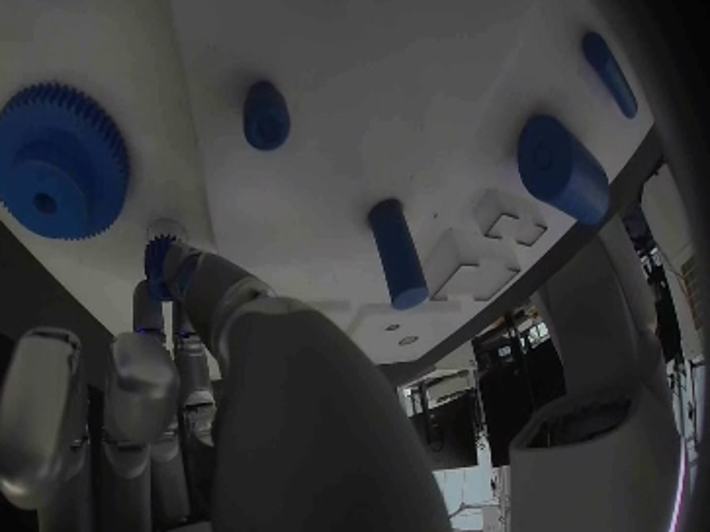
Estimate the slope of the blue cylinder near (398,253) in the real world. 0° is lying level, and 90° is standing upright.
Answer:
89 degrees.
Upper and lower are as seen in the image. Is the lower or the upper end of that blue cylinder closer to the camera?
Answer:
The lower end.
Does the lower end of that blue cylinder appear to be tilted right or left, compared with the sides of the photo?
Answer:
Right.
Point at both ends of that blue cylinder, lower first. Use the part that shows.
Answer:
(413,306) and (380,202)
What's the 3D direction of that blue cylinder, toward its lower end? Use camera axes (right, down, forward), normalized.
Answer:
(0.25, 0.84, -0.49)
